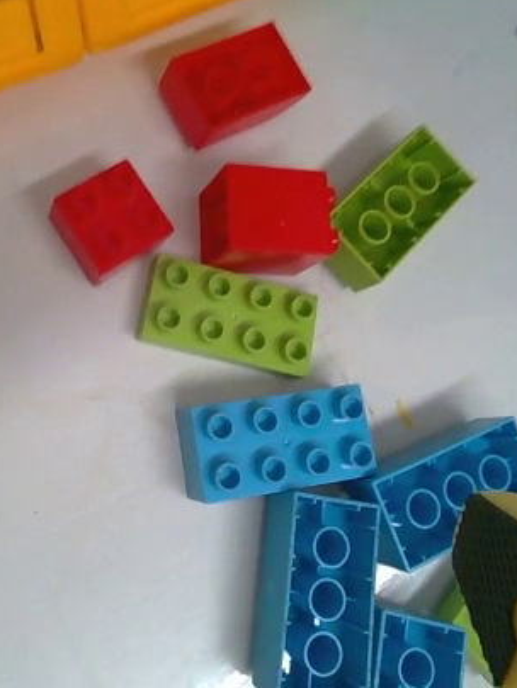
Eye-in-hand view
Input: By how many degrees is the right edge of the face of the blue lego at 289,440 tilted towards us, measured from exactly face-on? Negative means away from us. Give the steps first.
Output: Normal (right, down, forward): x=0.37, y=-0.15, z=-0.92
Result: -24
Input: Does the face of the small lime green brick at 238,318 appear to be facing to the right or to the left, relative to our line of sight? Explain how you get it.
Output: Normal (right, down, forward): x=0.38, y=-0.15, z=-0.91
Result: to the right
